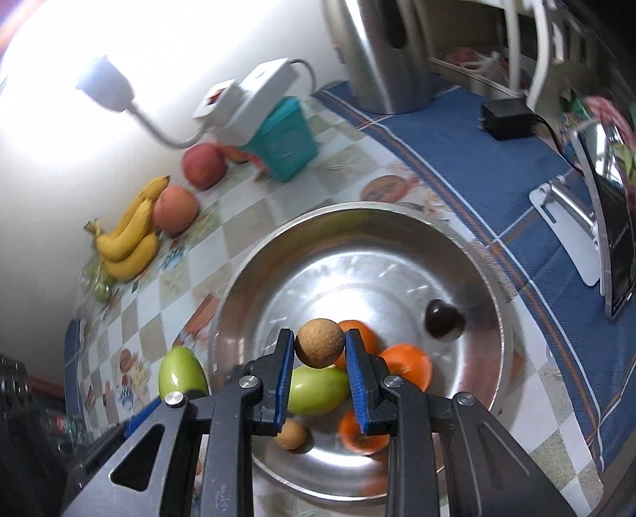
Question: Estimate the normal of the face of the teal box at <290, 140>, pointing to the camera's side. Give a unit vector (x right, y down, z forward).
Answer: (0.70, 0.53, -0.48)

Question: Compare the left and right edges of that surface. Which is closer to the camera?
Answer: left

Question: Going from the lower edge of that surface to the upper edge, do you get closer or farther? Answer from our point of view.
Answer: closer

